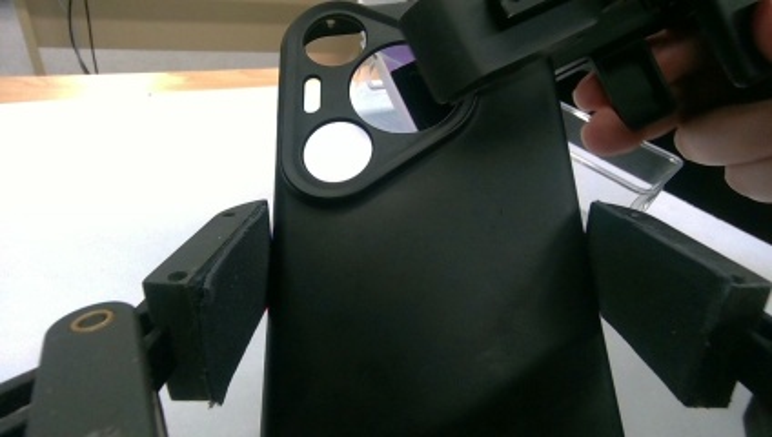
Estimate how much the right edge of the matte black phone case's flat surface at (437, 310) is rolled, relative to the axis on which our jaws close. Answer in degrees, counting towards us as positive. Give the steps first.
Normal (right, down, forward): x=-0.06, y=-0.22, z=-0.97
Line between the fingertips: x=1.00, y=0.00, z=0.00
Result: 3
